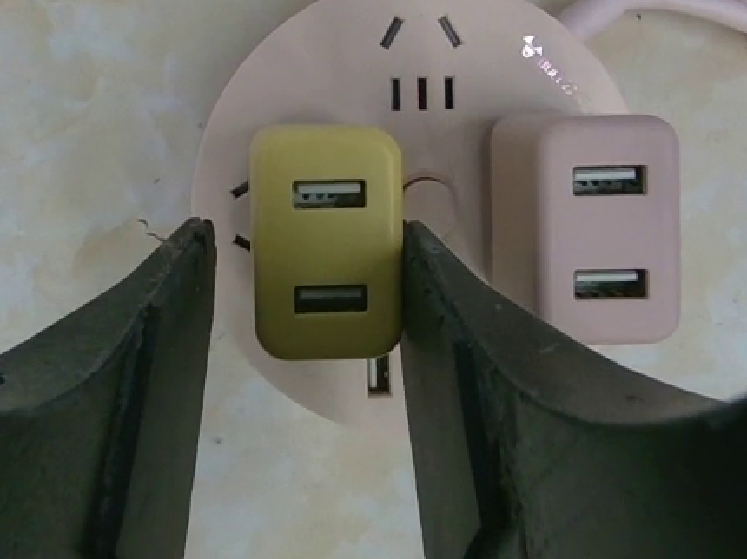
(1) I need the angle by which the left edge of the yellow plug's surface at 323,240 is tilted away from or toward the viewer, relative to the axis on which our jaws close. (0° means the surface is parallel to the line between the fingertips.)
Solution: toward the viewer by 4 degrees
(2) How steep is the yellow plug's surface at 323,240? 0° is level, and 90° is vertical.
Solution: 1 degree
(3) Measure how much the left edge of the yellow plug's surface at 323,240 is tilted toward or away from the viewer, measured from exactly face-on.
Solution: toward the viewer by 6 degrees
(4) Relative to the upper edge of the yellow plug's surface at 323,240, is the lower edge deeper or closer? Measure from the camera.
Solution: deeper
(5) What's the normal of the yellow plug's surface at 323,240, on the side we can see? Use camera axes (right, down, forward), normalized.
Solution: [0.16, 0.22, -0.96]
